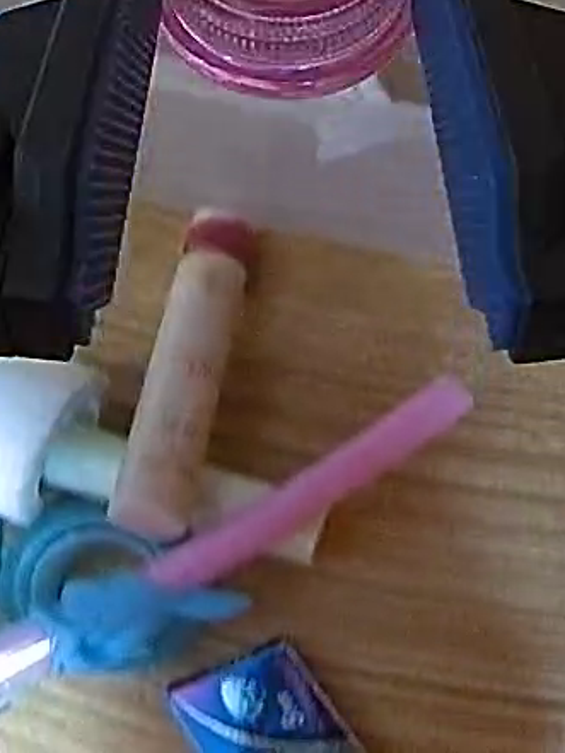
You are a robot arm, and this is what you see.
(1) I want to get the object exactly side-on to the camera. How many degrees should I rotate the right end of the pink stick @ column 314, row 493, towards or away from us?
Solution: turn it towards us by 3°
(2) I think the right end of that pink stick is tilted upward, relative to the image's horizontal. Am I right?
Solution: yes
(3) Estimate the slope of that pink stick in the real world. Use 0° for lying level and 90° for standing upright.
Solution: 2°
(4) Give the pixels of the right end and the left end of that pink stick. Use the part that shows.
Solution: column 467, row 386 and column 153, row 588
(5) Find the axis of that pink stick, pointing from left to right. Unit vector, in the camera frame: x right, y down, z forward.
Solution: [0.81, -0.58, 0.09]
